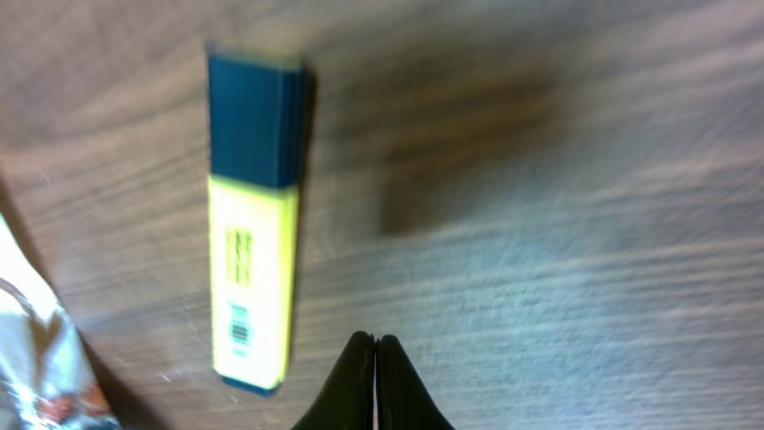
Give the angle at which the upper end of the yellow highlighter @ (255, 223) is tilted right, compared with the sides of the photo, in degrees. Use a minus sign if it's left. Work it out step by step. Ends: upper (259, 55); lower (251, 396)
Result: 1
